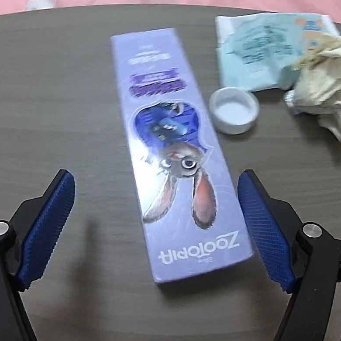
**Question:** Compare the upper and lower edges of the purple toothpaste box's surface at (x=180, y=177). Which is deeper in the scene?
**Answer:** Upper.

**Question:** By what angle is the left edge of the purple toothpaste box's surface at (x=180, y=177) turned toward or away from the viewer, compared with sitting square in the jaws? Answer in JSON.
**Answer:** {"direction": "away", "degrees": 5}

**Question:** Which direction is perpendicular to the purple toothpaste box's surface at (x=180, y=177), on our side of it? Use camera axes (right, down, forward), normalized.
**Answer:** (-0.02, -0.36, -0.93)

